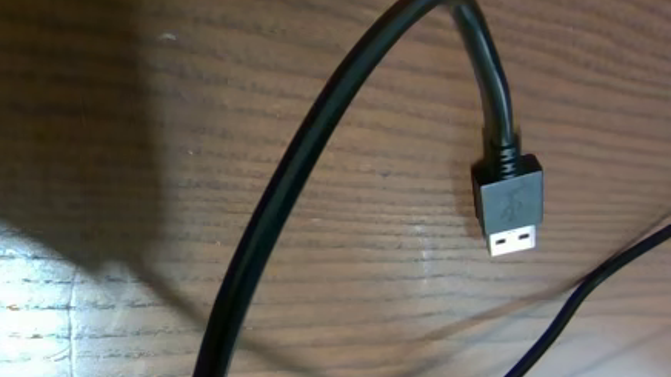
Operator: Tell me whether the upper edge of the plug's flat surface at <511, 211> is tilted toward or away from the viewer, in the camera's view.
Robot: toward
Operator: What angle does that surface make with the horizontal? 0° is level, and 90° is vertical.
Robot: 18°
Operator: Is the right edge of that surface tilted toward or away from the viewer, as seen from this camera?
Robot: away
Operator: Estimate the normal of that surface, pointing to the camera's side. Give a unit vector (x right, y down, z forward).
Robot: x=0.32, y=0.64, z=-0.70
